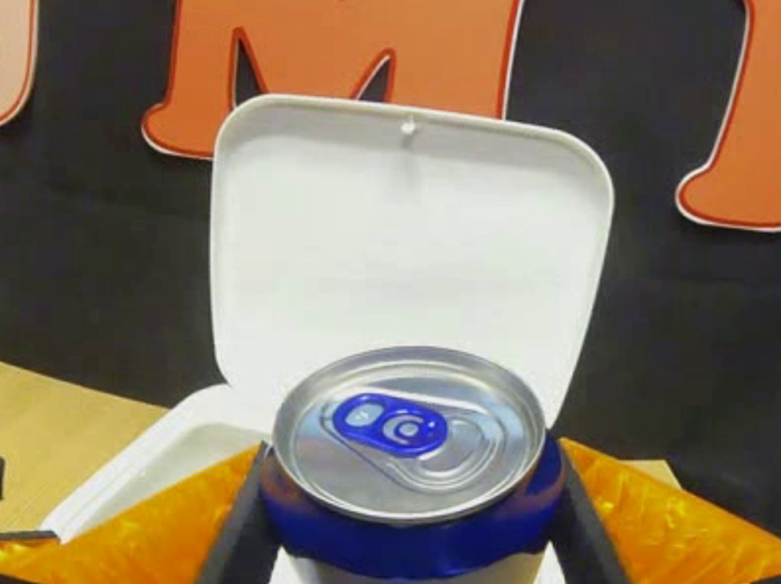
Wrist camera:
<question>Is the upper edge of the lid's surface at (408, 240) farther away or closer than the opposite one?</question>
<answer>Closer</answer>
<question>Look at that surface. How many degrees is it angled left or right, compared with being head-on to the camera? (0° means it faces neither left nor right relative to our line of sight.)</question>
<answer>10° left</answer>
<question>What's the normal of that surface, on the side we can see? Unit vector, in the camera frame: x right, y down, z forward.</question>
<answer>[-0.20, 0.40, -0.90]</answer>
